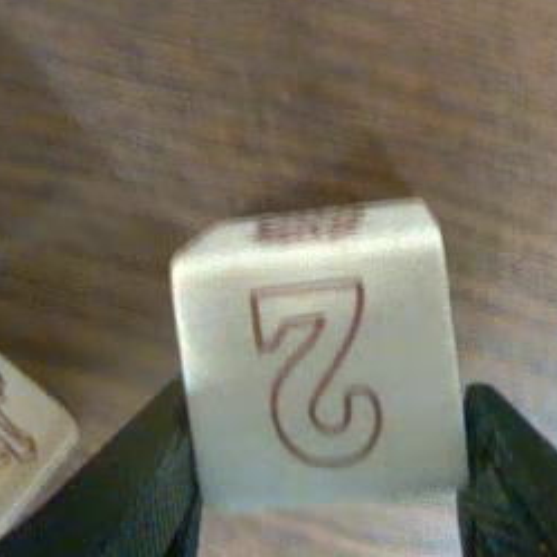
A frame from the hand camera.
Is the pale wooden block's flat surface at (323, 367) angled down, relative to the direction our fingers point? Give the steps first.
Normal (right, down, forward): x=-0.11, y=0.09, z=-0.99
Fingers: x=0.07, y=-0.56, z=0.82
Result: no
